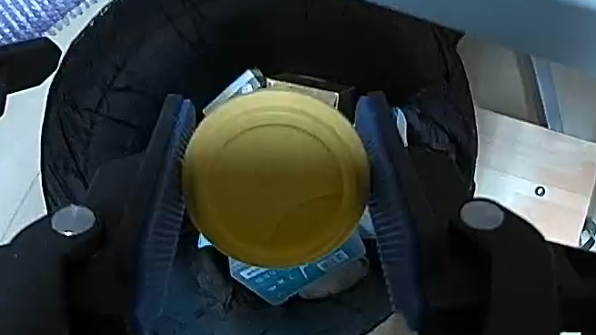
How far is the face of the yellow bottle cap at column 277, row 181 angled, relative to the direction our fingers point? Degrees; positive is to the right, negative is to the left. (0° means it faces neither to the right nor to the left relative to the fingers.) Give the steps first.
Normal (right, down, forward): [-0.03, 0.15, -0.99]
Fingers: [-0.04, -0.56, 0.83]
Result: -4
